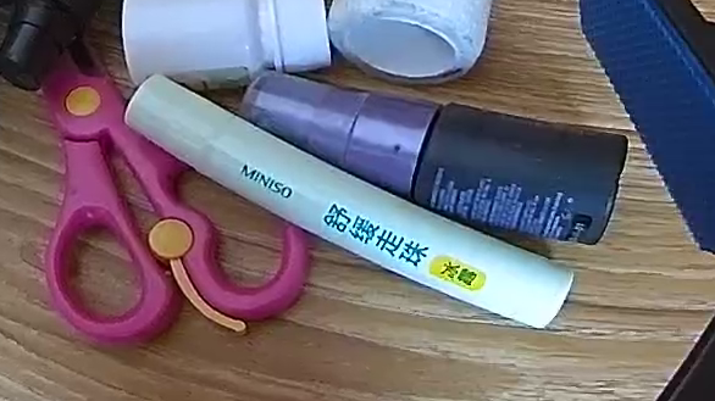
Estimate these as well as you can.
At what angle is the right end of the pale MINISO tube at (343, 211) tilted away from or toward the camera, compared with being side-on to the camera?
7° toward
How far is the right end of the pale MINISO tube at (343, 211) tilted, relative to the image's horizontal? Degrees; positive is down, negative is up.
27
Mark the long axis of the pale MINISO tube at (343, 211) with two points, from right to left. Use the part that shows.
(563, 306) and (134, 91)
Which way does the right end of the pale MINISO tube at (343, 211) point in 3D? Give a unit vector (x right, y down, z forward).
x=0.87, y=0.48, z=-0.10
